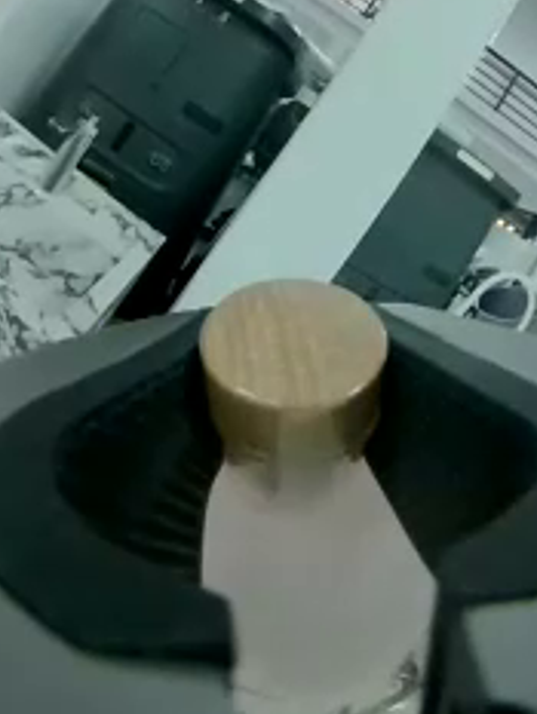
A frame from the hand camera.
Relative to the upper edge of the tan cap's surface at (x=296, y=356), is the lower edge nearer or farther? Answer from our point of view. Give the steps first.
Normal (right, down, forward): [-0.03, -0.43, -0.90]
Result: Nearer.
